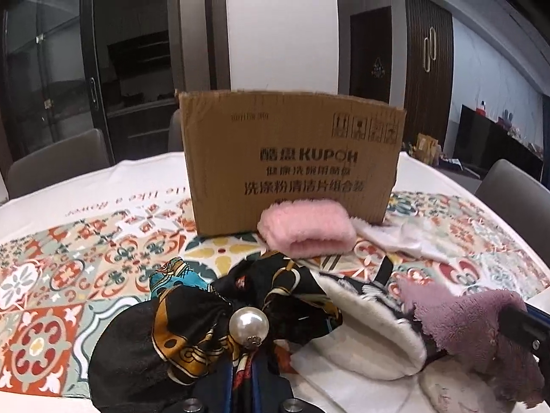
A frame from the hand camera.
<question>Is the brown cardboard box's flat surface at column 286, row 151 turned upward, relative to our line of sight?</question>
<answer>Nope</answer>
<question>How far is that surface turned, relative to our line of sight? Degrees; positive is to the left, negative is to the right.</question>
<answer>-17</answer>
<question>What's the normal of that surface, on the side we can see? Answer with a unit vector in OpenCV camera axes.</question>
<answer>(0.24, 0.45, -0.86)</answer>
